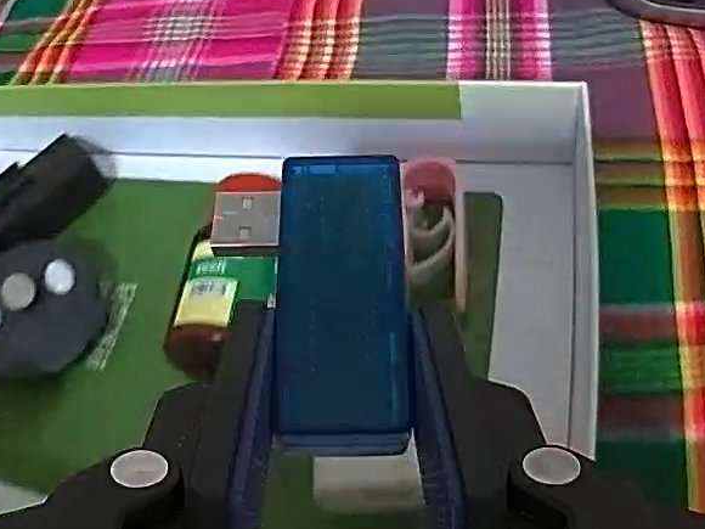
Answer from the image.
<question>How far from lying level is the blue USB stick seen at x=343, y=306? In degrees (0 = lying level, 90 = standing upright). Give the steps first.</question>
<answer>Ends: upper x=345, y=157; lower x=341, y=455
Axis, lower to upper (right, down, forward): (0.01, -0.93, 0.37)
Up: (-0.16, -0.56, -0.81)
Result: 13°</answer>
